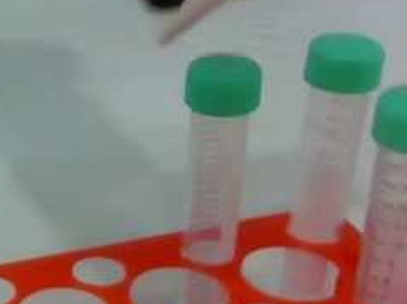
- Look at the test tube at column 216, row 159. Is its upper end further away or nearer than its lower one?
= Nearer
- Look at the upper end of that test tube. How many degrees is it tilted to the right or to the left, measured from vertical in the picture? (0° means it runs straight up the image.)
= 6 degrees right
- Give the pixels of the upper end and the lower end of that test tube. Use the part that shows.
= column 227, row 55 and column 206, row 263
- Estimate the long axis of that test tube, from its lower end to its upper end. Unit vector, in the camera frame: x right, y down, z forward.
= x=0.08, y=-0.83, z=-0.55
